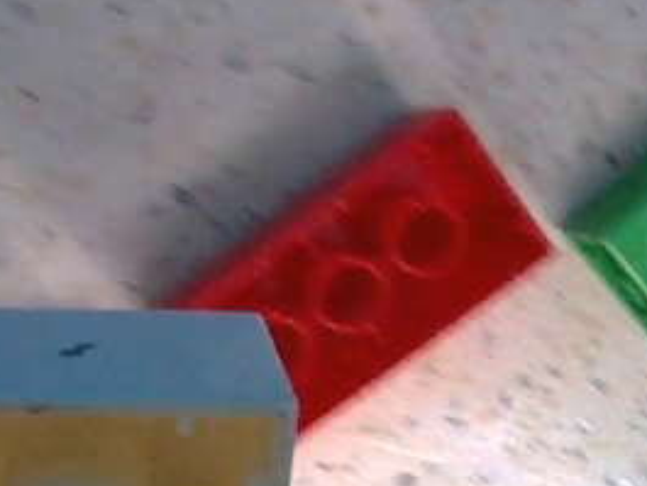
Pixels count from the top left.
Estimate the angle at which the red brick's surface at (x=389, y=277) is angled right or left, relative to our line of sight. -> 15 degrees right
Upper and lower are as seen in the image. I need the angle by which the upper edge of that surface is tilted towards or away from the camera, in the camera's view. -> 7 degrees towards the camera
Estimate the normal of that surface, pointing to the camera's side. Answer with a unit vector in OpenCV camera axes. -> x=0.20, y=0.09, z=-0.98
